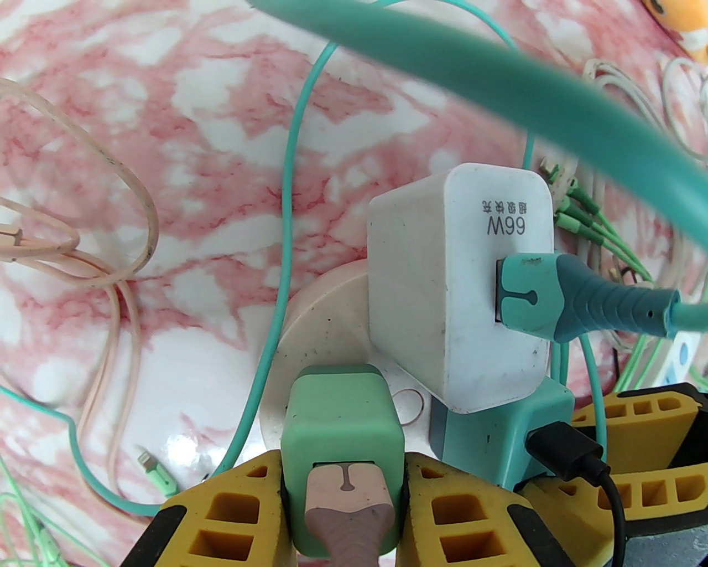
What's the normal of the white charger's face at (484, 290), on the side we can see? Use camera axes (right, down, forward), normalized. [0.19, 0.09, -0.98]
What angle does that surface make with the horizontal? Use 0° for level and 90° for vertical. 2°
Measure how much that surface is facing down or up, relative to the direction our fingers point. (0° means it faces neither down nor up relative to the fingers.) Up by 22°
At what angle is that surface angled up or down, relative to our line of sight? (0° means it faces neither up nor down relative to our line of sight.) Down by 7°
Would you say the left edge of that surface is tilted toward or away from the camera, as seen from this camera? Toward
